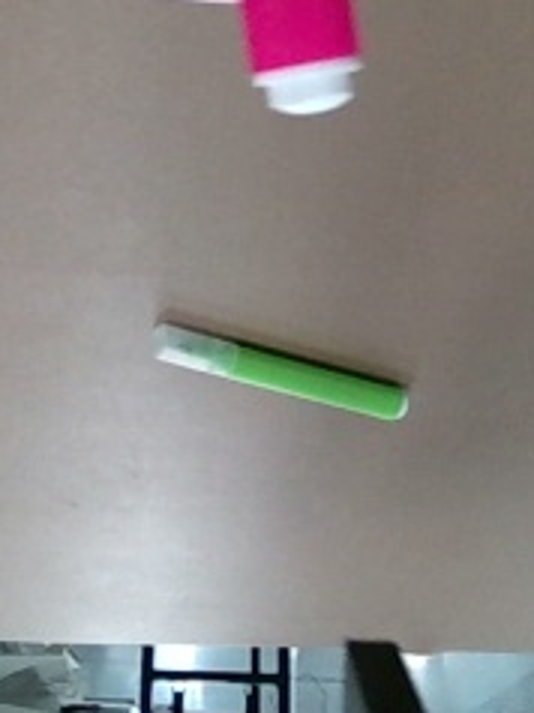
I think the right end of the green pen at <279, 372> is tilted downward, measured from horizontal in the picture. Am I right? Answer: yep
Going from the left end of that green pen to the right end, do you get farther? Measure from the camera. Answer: yep
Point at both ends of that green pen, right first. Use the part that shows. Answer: <407, 406> and <153, 339>
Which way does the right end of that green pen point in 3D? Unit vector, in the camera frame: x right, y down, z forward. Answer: [0.86, 0.23, 0.45]
